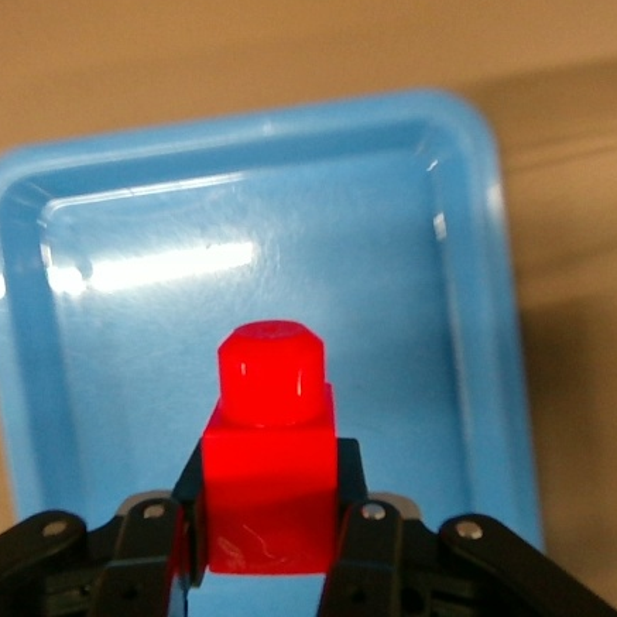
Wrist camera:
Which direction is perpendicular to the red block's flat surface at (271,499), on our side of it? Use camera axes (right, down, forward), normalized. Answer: [-0.02, 0.09, -1.00]
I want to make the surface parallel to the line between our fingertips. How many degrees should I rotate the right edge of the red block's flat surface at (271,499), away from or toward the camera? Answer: turn it away from the camera by 1 degree
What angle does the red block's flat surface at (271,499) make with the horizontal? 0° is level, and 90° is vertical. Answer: 1 degree
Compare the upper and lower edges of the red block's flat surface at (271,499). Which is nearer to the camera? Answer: the upper edge
